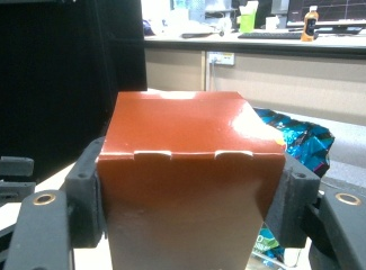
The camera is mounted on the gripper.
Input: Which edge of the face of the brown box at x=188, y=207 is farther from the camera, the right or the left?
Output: Right
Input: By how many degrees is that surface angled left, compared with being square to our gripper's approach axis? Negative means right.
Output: -2
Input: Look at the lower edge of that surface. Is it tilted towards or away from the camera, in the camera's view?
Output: Away
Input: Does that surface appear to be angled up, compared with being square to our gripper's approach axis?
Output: No
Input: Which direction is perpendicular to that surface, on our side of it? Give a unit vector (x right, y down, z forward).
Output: x=0.13, y=0.46, z=-0.88
